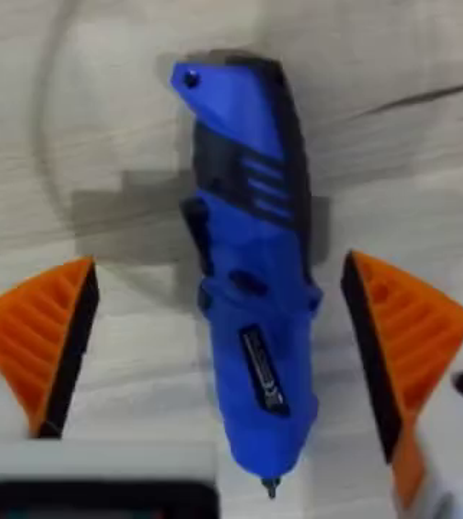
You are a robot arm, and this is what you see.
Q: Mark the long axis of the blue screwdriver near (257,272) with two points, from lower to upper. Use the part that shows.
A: (271,498) and (243,55)
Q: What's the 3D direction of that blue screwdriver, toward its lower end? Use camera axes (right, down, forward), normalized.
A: x=0.07, y=0.94, z=0.34
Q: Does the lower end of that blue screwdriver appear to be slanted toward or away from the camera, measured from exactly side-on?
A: Away
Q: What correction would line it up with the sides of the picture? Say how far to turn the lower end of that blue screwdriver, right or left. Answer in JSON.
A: {"turn": "left", "degrees": 4}
